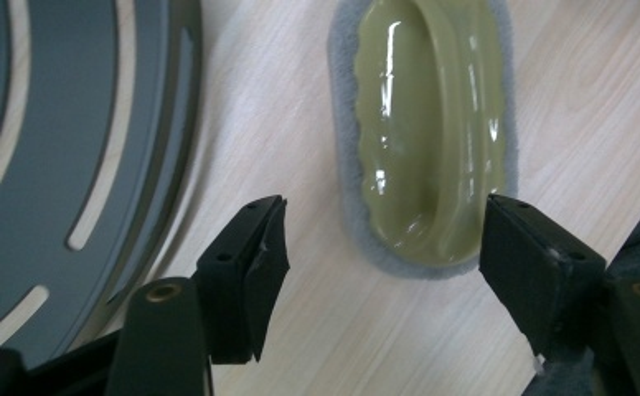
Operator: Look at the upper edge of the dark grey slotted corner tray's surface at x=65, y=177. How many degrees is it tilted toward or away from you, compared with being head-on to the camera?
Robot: toward me by 5 degrees
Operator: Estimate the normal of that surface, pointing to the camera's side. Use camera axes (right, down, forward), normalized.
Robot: x=0.05, y=0.11, z=-0.99
